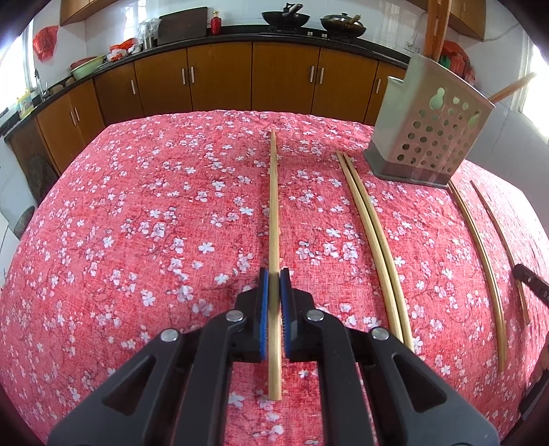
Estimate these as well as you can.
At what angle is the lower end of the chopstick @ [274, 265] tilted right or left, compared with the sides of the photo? 0°
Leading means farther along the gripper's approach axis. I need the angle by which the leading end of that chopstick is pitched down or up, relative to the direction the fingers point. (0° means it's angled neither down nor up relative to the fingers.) up by 37°
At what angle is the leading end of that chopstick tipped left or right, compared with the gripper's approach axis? 0°
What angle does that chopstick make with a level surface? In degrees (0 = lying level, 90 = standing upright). 0°
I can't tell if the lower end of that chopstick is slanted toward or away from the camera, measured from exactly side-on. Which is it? toward the camera
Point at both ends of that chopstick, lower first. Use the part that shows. [274, 400] and [273, 128]
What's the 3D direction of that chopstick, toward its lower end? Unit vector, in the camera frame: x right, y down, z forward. [0.01, 0.79, -0.62]
